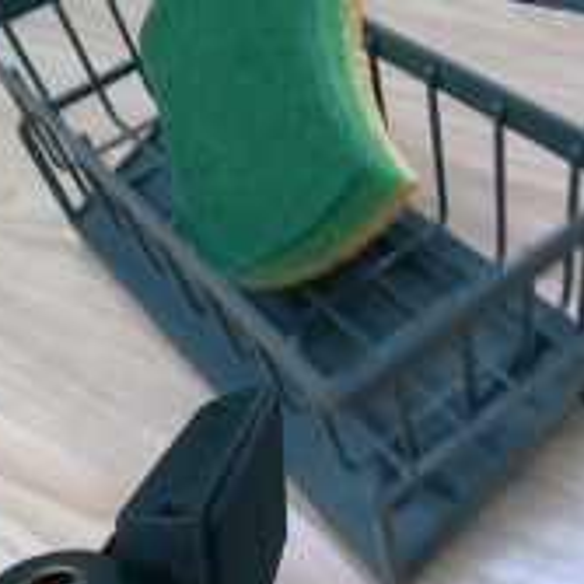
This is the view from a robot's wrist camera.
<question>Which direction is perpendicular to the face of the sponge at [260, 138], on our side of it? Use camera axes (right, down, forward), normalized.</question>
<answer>[-0.72, 0.00, -0.69]</answer>
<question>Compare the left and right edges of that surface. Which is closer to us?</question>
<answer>right</answer>
